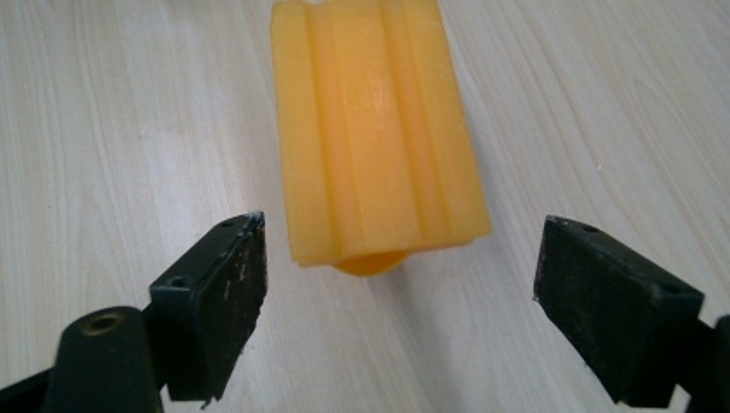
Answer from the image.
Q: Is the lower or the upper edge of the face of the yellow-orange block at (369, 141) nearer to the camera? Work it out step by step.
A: Normal (right, down, forward): (0.05, -0.25, -0.97)
Result: Lower
